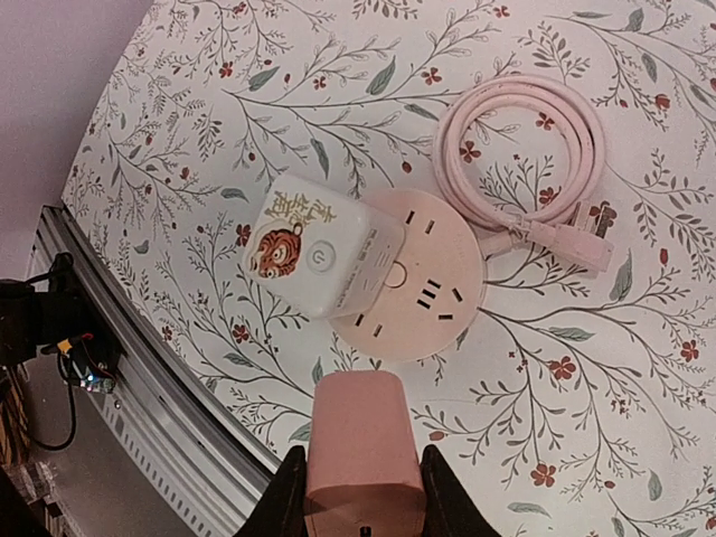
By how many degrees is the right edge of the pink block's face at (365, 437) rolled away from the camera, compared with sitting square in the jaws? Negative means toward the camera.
1
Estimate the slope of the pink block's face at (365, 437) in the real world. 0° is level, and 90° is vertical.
70 deg
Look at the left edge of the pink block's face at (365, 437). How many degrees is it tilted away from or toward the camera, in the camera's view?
0 deg
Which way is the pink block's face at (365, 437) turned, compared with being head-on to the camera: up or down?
up
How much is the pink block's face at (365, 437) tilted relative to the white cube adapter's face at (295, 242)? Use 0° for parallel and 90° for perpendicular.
70 deg
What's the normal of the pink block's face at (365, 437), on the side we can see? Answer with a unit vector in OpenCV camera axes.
[-0.01, -0.94, -0.35]
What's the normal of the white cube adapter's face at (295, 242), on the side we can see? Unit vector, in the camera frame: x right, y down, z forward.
[-0.37, -0.03, -0.93]
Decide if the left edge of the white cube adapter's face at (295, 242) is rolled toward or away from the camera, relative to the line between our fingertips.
away
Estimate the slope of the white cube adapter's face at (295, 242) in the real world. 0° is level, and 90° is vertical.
0 deg
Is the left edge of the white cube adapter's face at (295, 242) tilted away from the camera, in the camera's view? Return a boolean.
true
